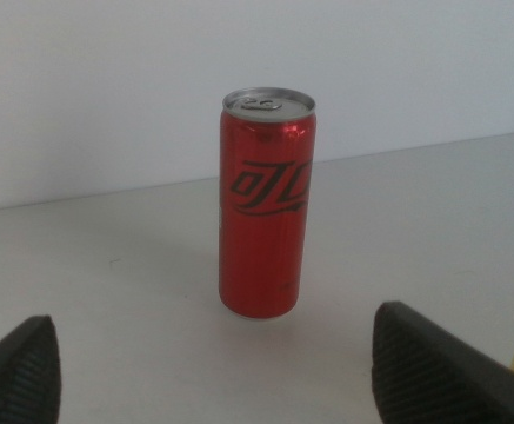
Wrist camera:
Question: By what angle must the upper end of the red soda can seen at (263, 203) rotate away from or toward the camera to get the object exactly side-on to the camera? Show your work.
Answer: Ends: upper (270, 87); lower (257, 318)
Axis, lower to upper (right, down, forward): x=0.04, y=-0.82, z=-0.57
Result: turn it away from the camera by 36 degrees

